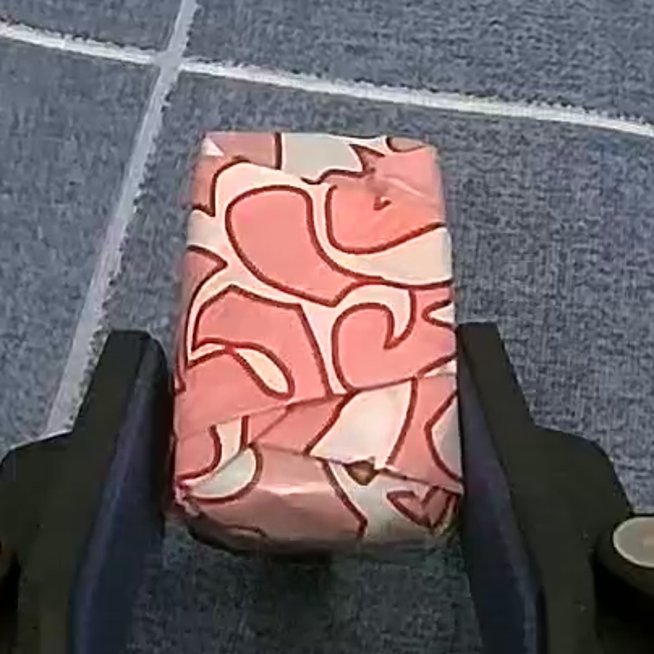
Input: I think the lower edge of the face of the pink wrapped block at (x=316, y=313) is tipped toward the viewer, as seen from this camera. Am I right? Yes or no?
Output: yes
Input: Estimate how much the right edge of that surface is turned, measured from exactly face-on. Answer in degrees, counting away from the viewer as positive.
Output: 3
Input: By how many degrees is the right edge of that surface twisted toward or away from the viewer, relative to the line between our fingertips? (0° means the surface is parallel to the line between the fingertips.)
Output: away from the viewer by 2°
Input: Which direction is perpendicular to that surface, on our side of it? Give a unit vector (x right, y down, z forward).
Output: (0.06, -0.35, -0.93)
